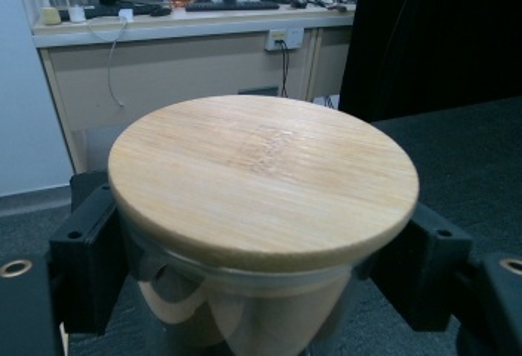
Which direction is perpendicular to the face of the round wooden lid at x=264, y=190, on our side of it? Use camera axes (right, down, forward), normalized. (0.12, -0.80, -0.59)
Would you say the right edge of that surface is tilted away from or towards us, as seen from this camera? Away from us.
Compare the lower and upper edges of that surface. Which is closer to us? The lower edge.
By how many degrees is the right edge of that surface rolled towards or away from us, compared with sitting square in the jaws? Away from us by 1°.
